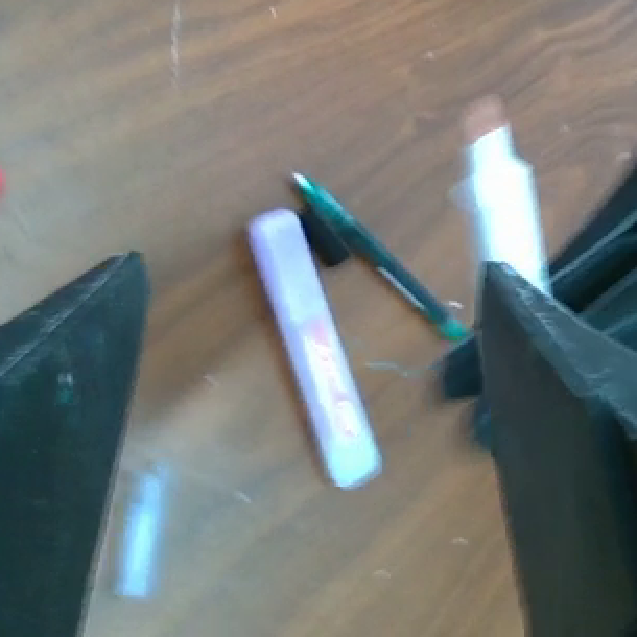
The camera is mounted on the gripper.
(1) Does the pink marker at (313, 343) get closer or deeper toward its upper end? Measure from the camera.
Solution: Closer
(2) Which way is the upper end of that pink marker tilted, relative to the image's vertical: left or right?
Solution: Left
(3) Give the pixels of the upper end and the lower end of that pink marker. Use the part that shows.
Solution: (268, 211) and (361, 483)
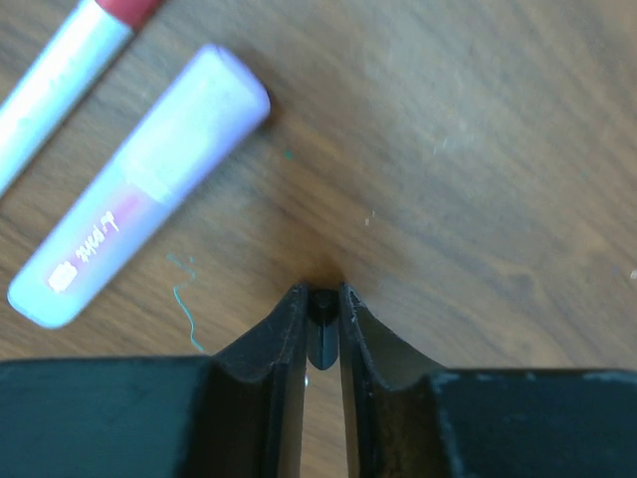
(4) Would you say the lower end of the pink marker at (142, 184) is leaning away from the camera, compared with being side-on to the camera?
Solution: Yes
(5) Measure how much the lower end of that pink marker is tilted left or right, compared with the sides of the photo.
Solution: 40° left
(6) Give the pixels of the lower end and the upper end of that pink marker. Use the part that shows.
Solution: (30, 319) and (243, 65)
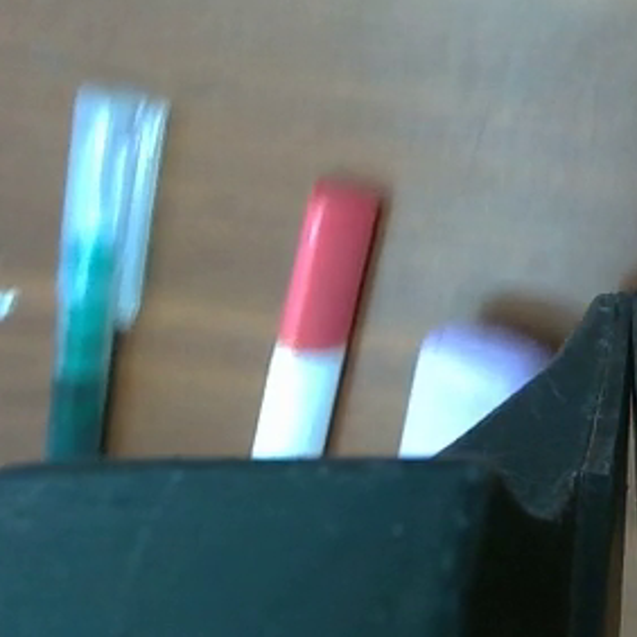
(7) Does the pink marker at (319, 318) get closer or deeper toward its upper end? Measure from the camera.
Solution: Closer
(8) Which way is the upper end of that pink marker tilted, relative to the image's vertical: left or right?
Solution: Right
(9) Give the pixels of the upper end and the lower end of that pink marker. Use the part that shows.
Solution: (353, 182) and (283, 461)
